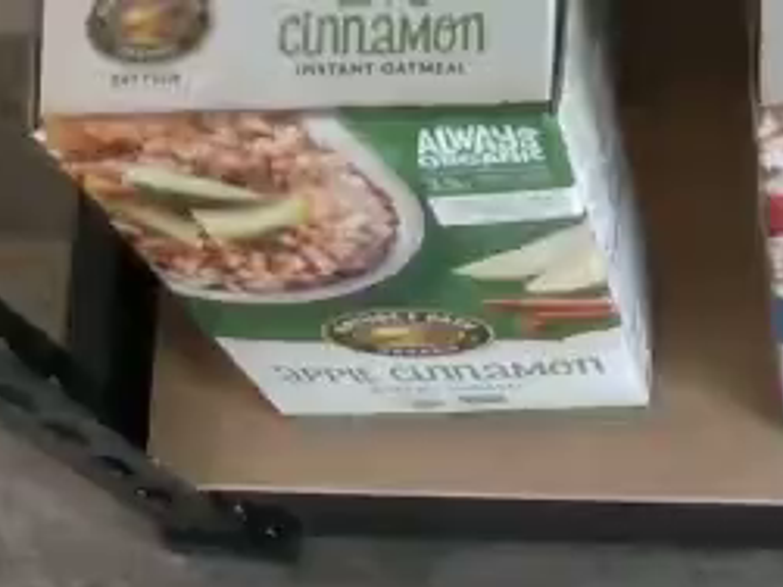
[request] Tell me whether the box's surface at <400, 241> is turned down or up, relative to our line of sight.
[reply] Down
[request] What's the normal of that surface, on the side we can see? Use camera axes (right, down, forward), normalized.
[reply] [-0.04, 0.92, -0.39]
